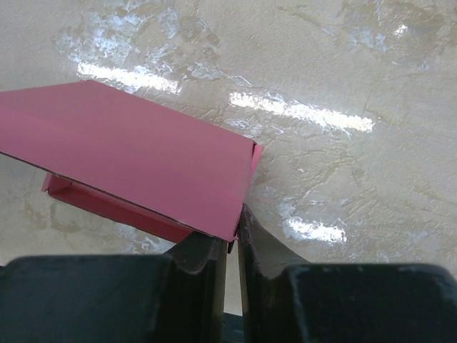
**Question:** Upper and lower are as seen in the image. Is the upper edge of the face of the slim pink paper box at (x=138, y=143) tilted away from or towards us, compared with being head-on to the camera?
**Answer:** Away from us.

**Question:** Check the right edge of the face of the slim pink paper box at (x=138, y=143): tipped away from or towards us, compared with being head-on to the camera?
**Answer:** Away from us.

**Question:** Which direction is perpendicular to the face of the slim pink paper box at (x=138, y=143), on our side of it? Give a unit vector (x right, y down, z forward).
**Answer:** x=0.32, y=-0.86, z=-0.39

